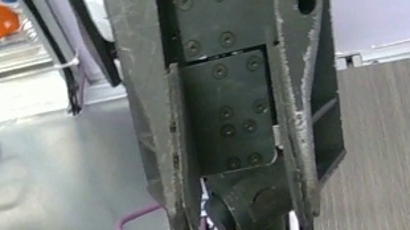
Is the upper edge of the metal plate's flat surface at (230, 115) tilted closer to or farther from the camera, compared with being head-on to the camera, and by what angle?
closer by 9°
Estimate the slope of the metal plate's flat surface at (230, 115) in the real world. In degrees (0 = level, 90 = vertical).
53°
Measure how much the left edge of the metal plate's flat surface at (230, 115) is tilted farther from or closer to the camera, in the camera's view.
0°
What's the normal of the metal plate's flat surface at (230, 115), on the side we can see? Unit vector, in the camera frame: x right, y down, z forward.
(-0.05, 0.15, -0.99)
